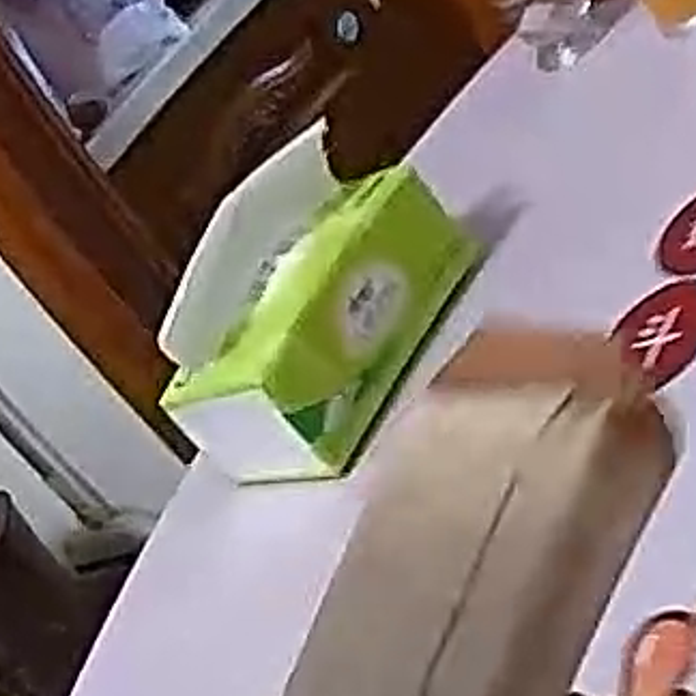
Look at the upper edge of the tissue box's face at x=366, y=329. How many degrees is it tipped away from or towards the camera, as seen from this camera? away by 7°
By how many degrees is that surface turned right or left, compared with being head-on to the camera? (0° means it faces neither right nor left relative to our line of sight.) right by 37°
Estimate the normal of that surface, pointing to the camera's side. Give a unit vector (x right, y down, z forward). x=0.59, y=-0.10, z=-0.80
